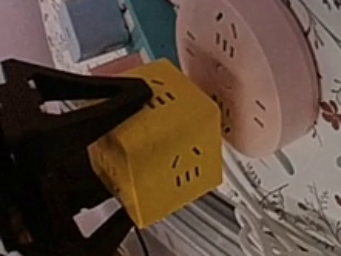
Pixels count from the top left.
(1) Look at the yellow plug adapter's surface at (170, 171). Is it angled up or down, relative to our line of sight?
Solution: Down.
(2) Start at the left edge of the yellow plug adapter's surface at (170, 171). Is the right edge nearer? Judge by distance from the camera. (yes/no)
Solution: No.
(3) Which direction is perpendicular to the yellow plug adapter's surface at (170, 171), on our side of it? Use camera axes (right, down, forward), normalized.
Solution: [0.54, 0.51, -0.67]
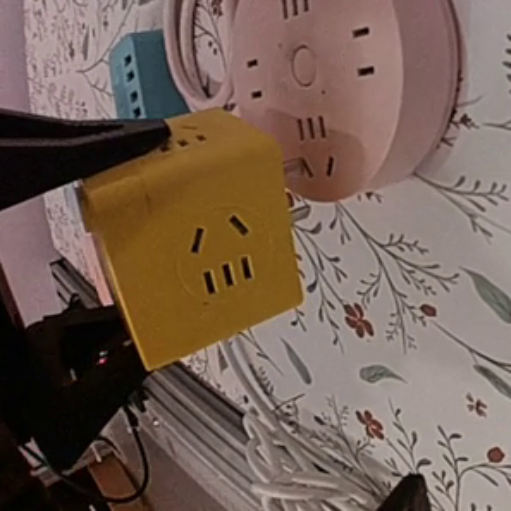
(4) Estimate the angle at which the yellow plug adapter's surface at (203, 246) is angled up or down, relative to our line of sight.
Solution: 22 degrees down.
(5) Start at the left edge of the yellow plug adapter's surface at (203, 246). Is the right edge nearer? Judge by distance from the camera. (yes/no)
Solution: No.
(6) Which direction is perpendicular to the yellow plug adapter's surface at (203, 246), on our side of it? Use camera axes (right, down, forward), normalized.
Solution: [0.41, 0.36, -0.84]
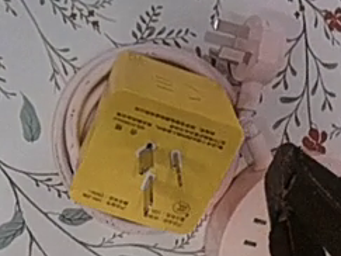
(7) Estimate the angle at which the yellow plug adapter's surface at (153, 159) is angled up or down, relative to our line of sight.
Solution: 28 degrees down.
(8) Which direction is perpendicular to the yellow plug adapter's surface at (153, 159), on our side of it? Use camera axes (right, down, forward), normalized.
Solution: [0.07, 0.41, -0.91]
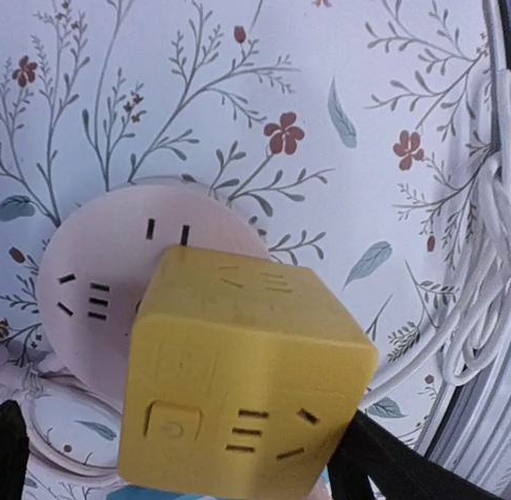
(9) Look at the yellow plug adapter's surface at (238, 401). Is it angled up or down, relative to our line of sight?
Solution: Down.
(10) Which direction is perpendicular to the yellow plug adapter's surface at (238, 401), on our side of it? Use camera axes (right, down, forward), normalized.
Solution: [0.11, 0.24, -0.96]
